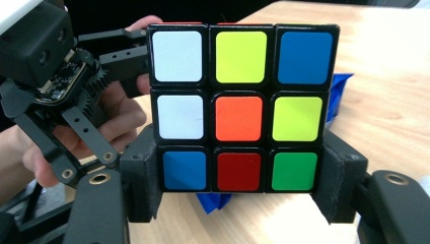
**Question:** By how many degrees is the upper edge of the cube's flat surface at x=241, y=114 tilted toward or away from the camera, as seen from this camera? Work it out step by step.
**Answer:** Normal (right, down, forward): x=0.00, y=0.30, z=-0.95
Result: 15 degrees toward

